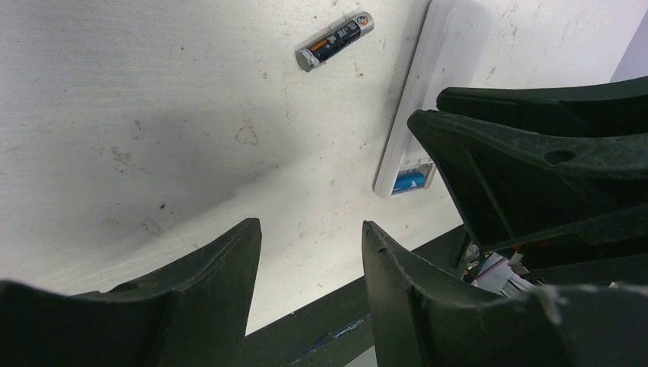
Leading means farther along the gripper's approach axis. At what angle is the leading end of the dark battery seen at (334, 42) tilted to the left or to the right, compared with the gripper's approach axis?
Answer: To the right by 46 deg.
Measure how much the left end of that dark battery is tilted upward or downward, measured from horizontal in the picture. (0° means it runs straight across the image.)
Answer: Downward by 33 deg.
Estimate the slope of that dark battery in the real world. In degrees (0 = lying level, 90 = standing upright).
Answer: 3 deg.
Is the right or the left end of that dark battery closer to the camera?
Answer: The left end.
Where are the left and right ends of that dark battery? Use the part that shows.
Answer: (299, 65) and (372, 18)
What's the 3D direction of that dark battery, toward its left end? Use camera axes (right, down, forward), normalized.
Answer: (-0.72, 0.60, -0.34)
